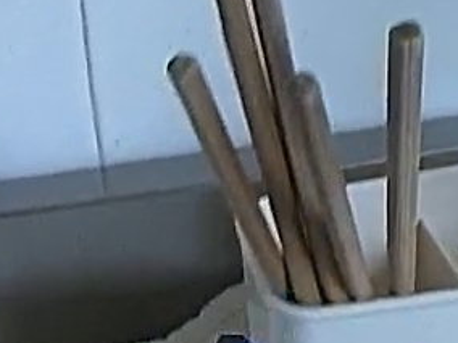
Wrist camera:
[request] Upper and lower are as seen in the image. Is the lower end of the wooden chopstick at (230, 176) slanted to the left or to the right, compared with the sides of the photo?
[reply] To the right
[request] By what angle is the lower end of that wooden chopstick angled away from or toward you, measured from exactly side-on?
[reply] Away from me by 51 degrees
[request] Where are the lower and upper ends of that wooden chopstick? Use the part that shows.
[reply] (287, 296) and (177, 54)
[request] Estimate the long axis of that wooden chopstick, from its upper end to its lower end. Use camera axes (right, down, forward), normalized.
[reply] (0.27, 0.60, 0.76)
